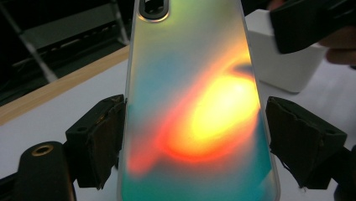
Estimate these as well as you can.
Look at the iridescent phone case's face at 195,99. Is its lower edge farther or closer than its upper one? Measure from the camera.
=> closer
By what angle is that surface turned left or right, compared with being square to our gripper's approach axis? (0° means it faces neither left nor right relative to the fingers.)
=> 5 degrees right
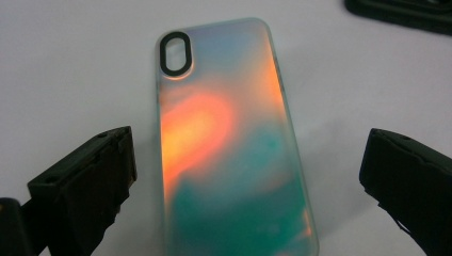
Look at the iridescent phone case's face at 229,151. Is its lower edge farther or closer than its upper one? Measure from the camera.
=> closer
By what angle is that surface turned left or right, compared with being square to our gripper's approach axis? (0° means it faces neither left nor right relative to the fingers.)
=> 2 degrees left
